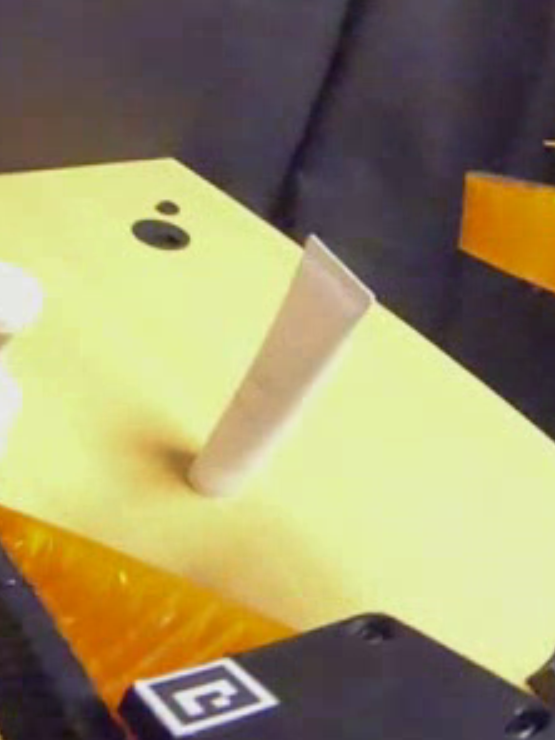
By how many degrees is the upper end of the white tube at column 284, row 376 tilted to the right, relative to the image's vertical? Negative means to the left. 33
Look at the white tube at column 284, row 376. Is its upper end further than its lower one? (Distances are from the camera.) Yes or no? no
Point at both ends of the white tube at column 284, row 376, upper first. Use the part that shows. column 353, row 255 and column 202, row 491
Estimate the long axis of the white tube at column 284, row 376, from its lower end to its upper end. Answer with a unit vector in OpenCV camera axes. [0.41, -0.73, -0.54]
